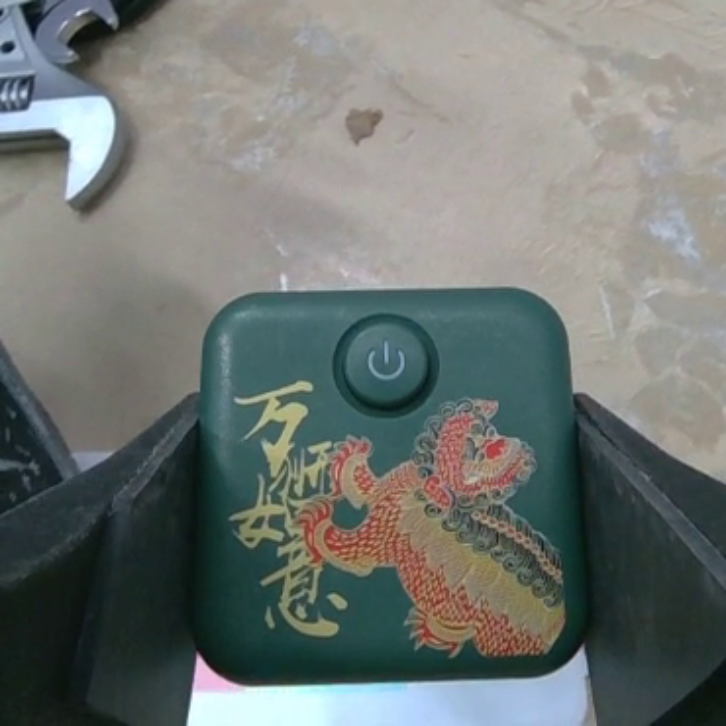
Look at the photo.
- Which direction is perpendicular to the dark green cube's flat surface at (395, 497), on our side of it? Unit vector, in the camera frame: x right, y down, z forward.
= (-0.03, -0.24, -0.97)
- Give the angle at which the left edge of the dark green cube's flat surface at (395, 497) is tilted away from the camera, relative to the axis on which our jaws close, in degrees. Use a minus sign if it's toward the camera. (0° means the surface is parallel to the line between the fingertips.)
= -1
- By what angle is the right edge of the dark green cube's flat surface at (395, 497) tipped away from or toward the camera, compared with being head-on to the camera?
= 0°
